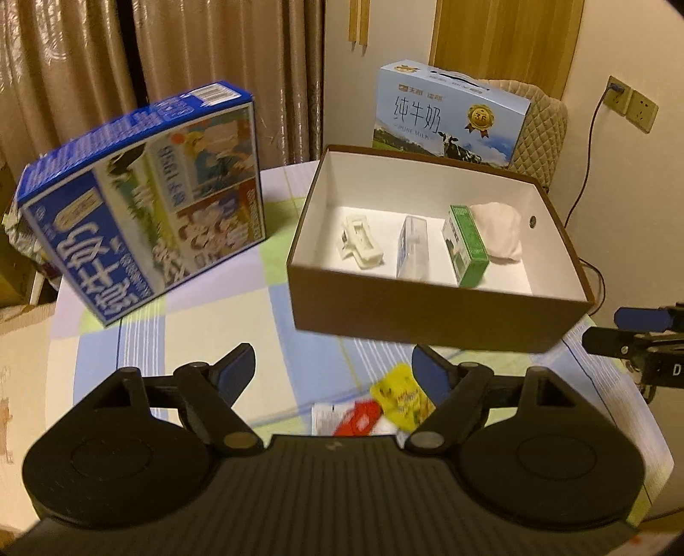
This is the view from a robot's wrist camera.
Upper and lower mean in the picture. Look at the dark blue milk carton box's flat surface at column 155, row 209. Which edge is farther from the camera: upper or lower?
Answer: lower
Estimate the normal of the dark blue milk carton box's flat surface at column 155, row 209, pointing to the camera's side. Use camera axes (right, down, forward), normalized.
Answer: x=0.64, y=0.63, z=-0.44
